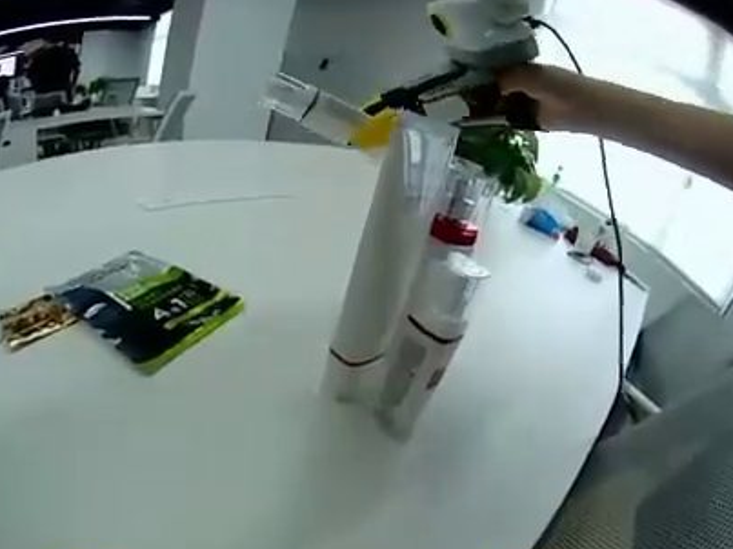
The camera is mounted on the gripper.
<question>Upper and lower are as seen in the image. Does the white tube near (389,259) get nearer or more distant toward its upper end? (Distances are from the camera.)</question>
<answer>nearer</answer>
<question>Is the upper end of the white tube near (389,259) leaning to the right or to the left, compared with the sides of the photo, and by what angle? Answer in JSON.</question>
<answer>{"direction": "right", "degrees": 18}</answer>
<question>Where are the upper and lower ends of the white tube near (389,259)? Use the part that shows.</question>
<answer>(434,119) and (340,400)</answer>
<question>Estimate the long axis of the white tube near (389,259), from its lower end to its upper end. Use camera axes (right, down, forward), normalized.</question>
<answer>[0.28, -0.89, -0.37]</answer>
